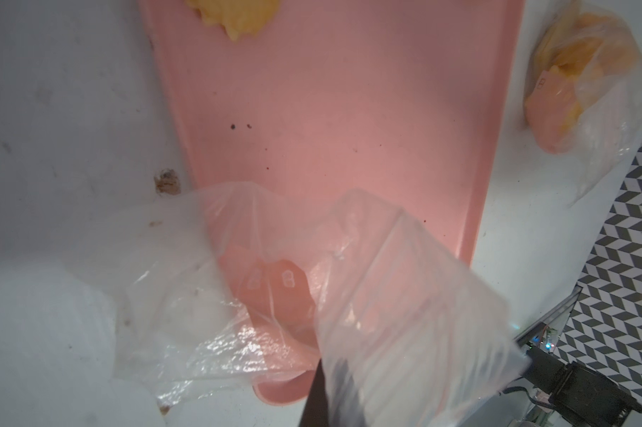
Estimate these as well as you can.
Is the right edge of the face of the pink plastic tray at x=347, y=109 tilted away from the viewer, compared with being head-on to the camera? Yes.
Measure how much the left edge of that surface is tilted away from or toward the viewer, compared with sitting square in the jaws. 28° toward the viewer.
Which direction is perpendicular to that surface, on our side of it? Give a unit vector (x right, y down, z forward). [0.49, 0.31, -0.81]
